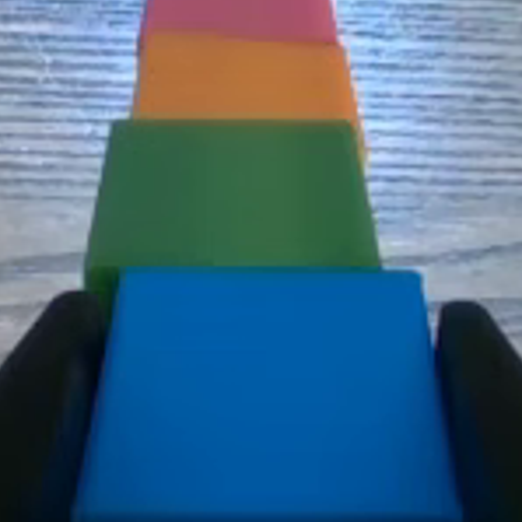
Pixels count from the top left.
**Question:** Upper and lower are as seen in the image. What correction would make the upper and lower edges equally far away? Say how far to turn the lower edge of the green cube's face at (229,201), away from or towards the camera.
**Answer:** Turn it away from the camera by 54°.

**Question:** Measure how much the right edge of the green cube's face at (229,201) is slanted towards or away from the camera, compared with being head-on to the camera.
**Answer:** Away by 5°.

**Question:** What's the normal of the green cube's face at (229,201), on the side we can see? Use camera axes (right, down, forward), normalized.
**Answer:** [0.07, -0.78, -0.62]

